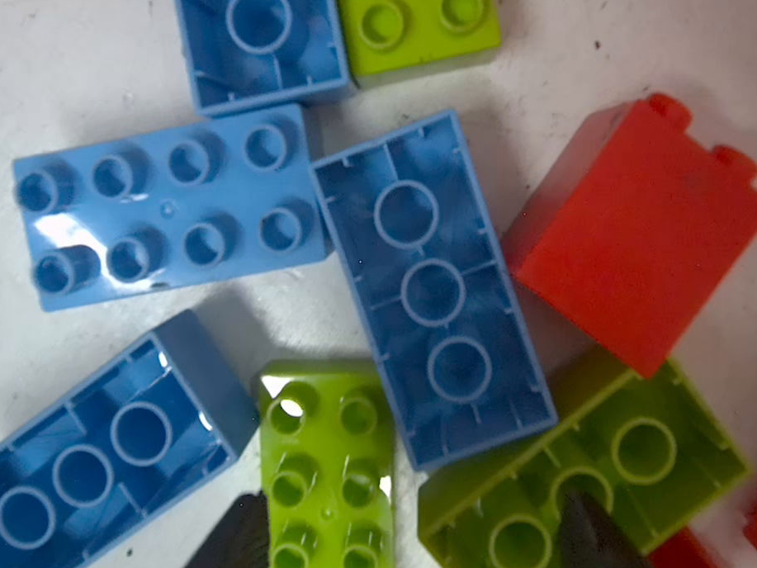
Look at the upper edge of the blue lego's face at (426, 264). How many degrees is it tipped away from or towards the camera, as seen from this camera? Towards the camera by 11 degrees.
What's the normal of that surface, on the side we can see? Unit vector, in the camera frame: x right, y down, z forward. x=-0.07, y=0.22, z=-0.97
